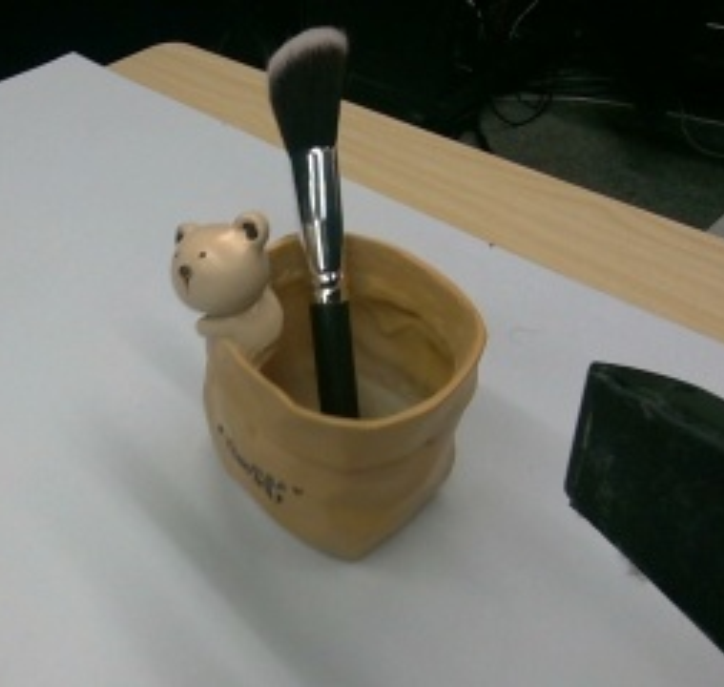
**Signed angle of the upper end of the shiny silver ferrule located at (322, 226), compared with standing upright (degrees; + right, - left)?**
-8

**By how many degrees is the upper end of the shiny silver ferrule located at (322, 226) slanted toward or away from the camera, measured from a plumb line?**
away from the camera by 37 degrees

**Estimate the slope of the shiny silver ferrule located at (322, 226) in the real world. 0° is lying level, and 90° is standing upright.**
52 degrees

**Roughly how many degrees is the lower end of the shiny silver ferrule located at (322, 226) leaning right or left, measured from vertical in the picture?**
right by 6 degrees

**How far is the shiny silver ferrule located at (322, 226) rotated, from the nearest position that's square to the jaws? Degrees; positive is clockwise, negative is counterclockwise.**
-8

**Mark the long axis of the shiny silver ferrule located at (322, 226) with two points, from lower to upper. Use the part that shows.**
(330, 303) and (314, 147)

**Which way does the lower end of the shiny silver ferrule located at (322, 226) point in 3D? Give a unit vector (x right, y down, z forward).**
x=0.09, y=0.98, z=0.17

